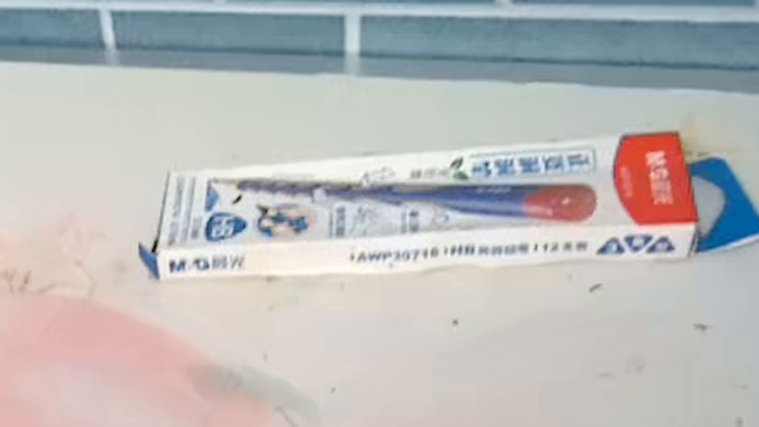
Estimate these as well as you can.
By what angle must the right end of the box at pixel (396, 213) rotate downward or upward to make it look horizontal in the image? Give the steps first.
Ends: right (700, 191); left (143, 232)
Result: Turn it 4° downward
